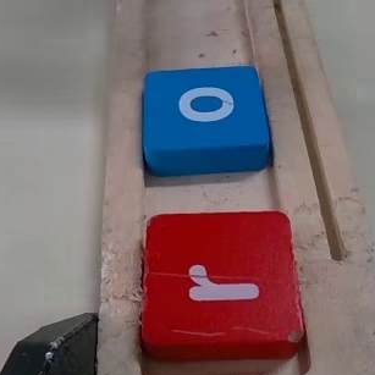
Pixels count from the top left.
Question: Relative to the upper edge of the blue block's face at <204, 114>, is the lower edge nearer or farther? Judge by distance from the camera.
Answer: nearer

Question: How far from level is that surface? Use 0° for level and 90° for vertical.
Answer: 9 degrees

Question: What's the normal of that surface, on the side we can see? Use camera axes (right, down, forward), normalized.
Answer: x=-0.11, y=-0.68, z=-0.73

